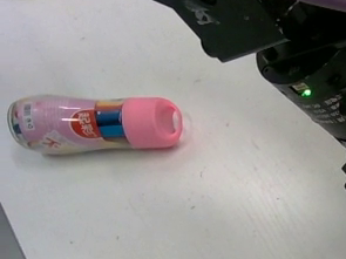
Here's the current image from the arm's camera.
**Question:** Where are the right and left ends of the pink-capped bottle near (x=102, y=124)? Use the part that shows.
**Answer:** (x=182, y=122) and (x=9, y=126)

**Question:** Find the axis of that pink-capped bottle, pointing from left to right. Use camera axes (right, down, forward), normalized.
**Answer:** (0.94, -0.07, -0.34)

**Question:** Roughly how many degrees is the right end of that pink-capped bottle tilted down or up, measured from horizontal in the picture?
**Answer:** 1 deg up

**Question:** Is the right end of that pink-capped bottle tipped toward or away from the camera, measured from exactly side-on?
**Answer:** toward

